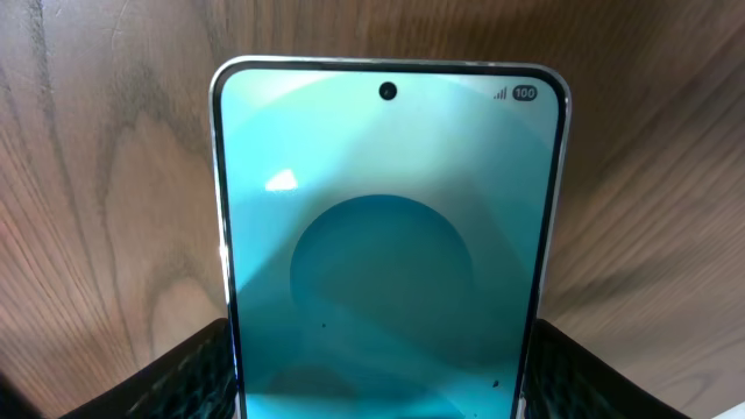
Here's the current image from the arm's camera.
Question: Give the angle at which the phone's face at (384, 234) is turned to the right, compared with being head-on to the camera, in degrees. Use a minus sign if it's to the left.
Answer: -1

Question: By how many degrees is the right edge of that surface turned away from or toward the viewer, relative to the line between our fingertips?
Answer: 2 deg toward the viewer

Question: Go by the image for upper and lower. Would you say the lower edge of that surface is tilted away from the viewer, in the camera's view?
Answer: yes

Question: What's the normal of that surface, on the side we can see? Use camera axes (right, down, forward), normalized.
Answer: [-0.04, 0.30, -0.95]

